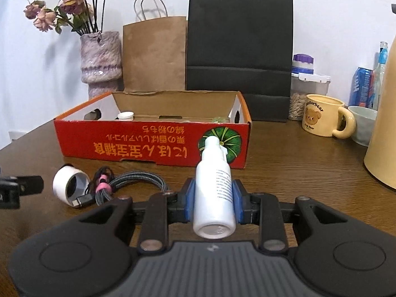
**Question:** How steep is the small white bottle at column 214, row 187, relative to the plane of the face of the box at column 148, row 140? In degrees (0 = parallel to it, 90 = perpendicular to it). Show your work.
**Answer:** Ends: upper column 215, row 136; lower column 213, row 238
Axis, lower to upper (right, down, forward): x=0.08, y=-0.52, z=0.85
Other normal: x=-0.11, y=0.50, z=-0.86
Result: 88 deg

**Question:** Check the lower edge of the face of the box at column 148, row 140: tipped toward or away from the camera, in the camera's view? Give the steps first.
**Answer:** Normal (right, down, forward): x=-0.11, y=0.50, z=-0.86
Result: away

